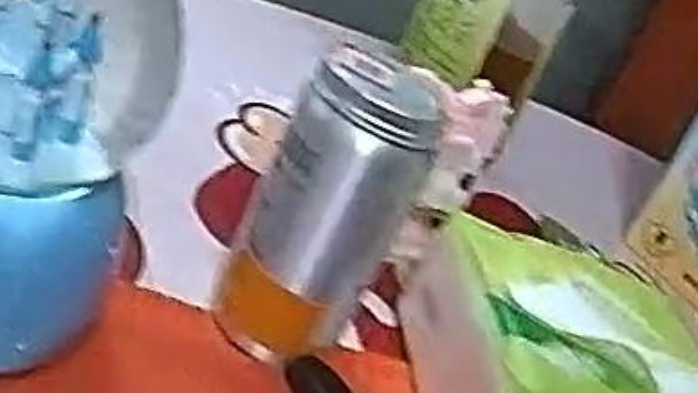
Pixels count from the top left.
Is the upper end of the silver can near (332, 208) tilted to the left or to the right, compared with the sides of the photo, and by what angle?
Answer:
right by 26 degrees
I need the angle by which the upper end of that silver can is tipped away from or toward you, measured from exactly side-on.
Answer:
toward by 22 degrees
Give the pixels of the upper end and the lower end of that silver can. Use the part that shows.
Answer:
(401, 60) and (256, 355)
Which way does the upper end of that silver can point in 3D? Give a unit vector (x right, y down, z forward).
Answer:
[0.45, -0.82, -0.35]
